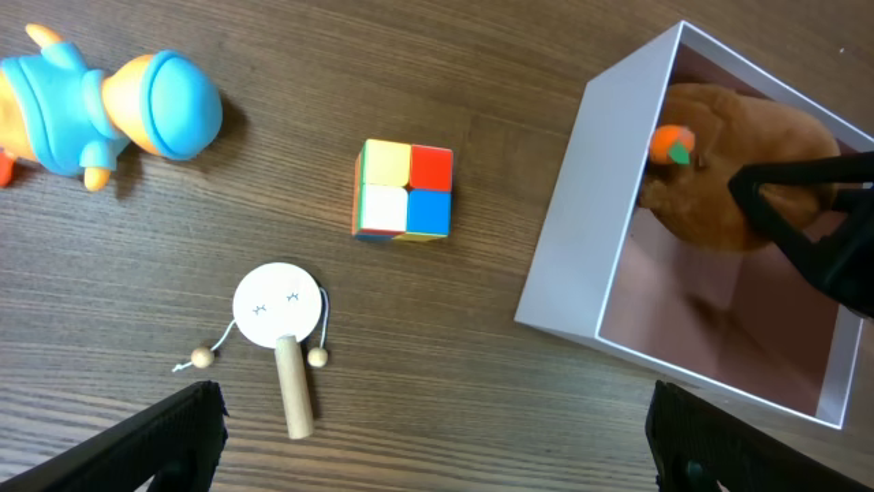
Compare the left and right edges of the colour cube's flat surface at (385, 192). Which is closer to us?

Left.

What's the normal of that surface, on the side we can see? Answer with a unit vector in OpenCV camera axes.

x=0.27, y=-0.05, z=-0.96

